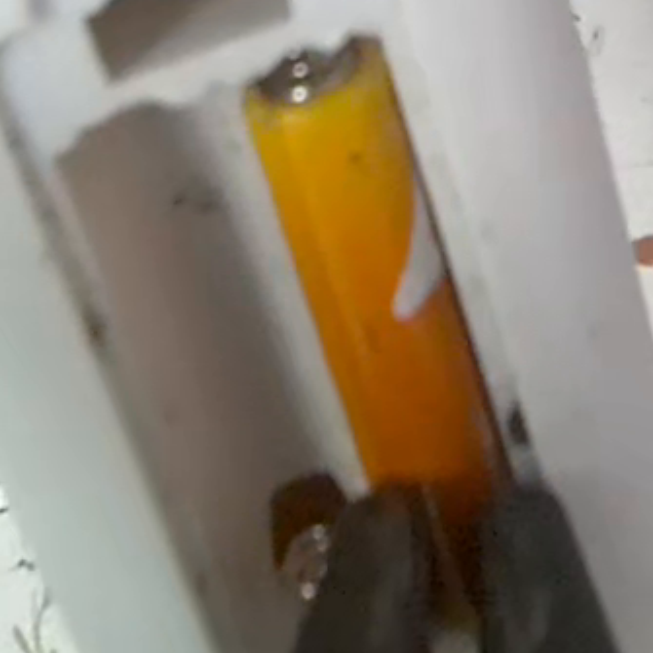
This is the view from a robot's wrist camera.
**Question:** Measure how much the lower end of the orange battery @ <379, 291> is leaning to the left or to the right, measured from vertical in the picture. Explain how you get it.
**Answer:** Ends: lower <466, 553>; upper <300, 54>
Result: 18 degrees to the right

